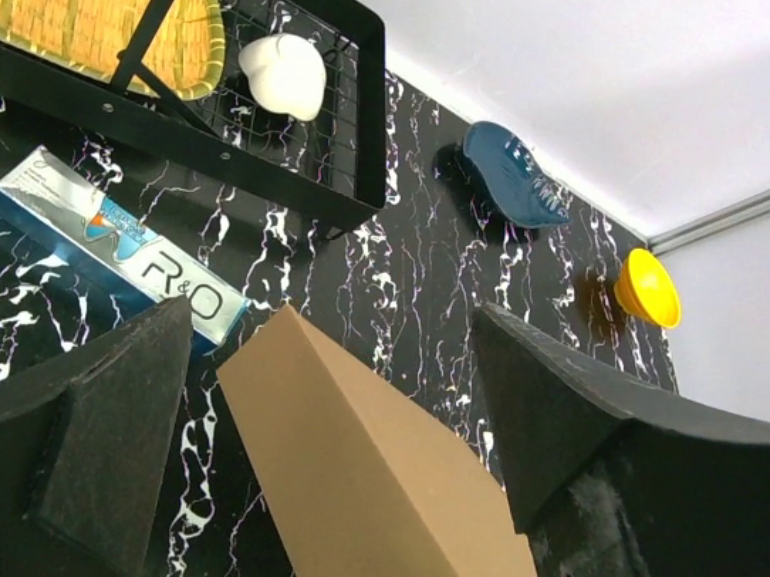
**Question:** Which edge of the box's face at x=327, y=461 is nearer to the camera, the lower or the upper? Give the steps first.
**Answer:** Normal (right, down, forward): (-0.56, -0.39, -0.73)
Result: Lower

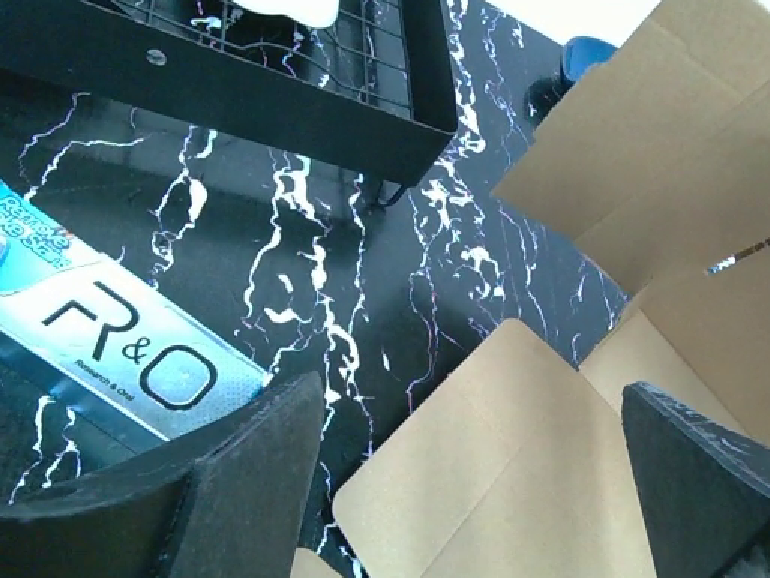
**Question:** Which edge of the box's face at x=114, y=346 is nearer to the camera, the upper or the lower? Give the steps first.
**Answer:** Normal (right, down, forward): (0.42, -0.48, -0.77)
Result: Lower

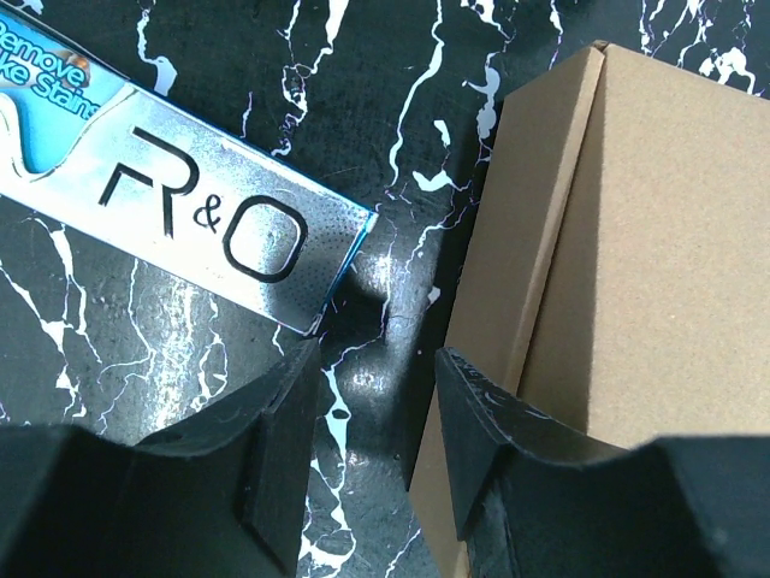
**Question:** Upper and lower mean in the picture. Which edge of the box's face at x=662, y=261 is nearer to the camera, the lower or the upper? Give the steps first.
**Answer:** Normal (right, down, forward): (0.18, -0.18, -0.97)
Result: Lower

